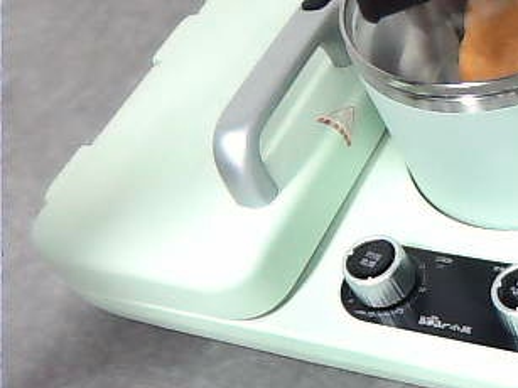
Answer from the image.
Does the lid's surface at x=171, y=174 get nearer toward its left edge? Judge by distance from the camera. Nope.
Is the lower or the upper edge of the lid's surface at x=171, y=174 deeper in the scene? The upper edge.
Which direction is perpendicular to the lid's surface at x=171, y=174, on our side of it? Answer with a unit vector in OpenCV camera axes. x=-0.47, y=-0.65, z=-0.60
